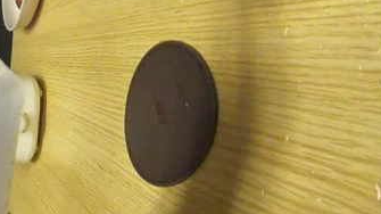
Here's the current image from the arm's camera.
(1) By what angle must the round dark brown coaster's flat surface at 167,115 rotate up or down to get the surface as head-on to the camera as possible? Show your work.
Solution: Normal (right, down, forward): [-0.76, -0.08, -0.64]
Result: Turn it 7° down.
